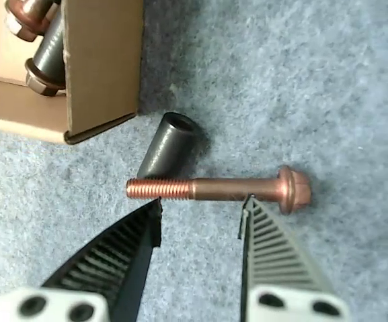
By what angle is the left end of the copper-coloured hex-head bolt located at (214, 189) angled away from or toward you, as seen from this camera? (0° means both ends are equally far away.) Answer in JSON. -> {"direction": "away", "degrees": 4}
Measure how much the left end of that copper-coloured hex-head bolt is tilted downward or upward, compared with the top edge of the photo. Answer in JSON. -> {"direction": "none", "degrees": 0}
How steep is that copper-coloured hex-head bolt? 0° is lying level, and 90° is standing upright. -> 11°
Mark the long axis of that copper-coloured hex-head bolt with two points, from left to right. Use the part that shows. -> (126, 189) and (310, 189)
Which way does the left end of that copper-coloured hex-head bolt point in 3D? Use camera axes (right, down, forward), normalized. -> x=-0.99, y=0.02, z=0.13
